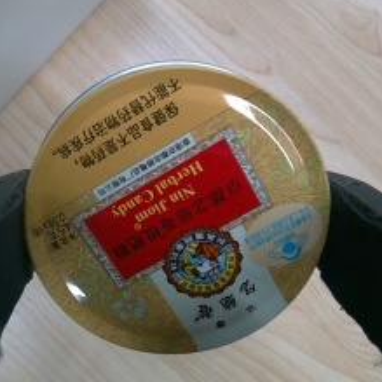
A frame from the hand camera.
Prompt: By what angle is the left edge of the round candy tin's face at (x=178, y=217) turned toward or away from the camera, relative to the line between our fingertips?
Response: 0°

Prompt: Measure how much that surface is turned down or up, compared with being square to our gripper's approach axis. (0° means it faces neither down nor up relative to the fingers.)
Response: 8° up

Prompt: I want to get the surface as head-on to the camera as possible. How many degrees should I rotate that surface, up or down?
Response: turn it 17° up

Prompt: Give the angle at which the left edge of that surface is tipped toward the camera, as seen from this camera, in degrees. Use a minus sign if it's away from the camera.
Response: 6

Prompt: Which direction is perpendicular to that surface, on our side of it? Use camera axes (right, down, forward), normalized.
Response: x=0.13, y=0.22, z=-0.97

